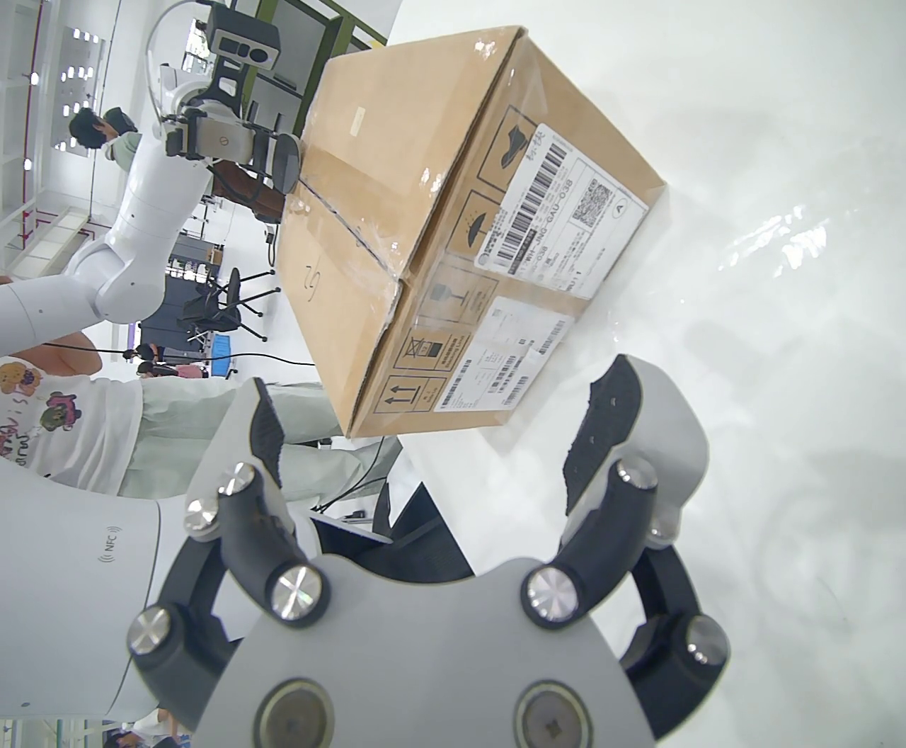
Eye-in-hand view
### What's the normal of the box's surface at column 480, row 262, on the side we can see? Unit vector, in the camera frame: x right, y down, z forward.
[0.45, 0.63, -0.63]

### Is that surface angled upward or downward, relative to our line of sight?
down

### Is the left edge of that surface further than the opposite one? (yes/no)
no

